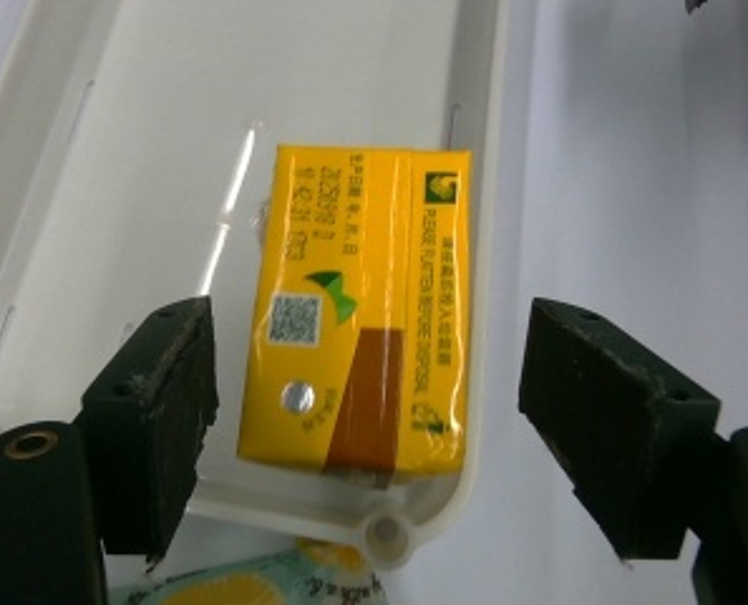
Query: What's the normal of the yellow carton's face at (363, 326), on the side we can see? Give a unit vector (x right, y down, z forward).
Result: (-0.03, -0.30, -0.95)
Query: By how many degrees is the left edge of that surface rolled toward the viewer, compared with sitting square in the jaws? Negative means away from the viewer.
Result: -7
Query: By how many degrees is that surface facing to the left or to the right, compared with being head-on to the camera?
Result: 3 deg to the left
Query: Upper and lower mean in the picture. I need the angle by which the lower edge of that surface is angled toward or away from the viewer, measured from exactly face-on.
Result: 15 deg toward the viewer
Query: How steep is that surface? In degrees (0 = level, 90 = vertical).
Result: 1 deg
